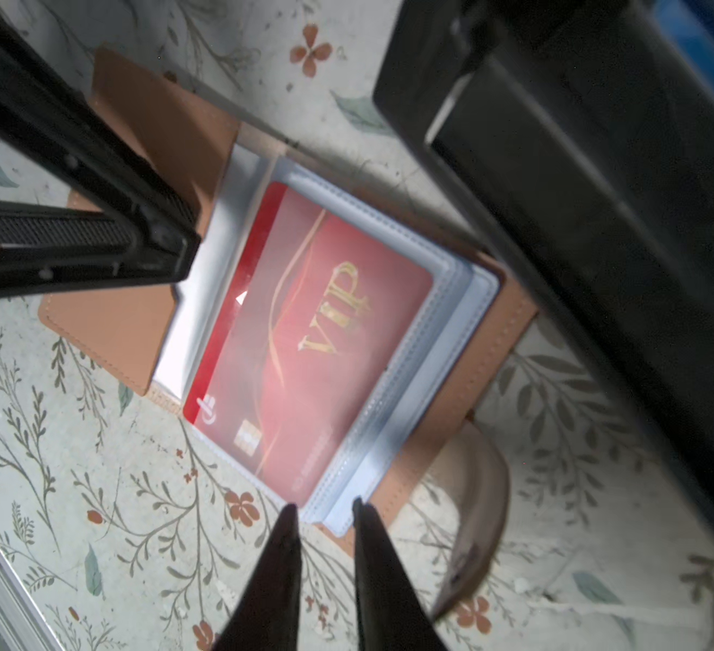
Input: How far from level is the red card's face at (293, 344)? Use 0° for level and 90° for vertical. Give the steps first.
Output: Normal (right, down, forward): [-0.23, 0.21, -0.95]
Up: [-0.28, 0.20, -0.94]
Result: 3 degrees
